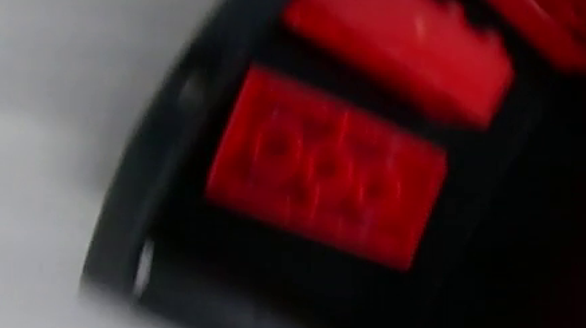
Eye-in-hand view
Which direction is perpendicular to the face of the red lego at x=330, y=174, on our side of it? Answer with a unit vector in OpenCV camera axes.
[0.17, 0.10, -0.98]
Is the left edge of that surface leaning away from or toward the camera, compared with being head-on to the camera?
Toward the camera.
